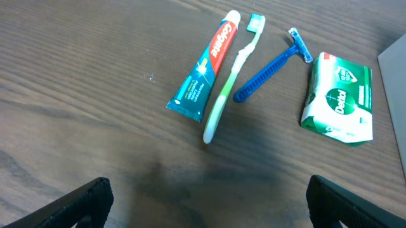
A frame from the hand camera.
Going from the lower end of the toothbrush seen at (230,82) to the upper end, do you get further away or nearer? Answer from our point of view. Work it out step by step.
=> Ends: upper (264,16); lower (200,140)
Axis, lower to upper (right, down, forward): (0.43, -0.78, 0.45)
Result: Further away.
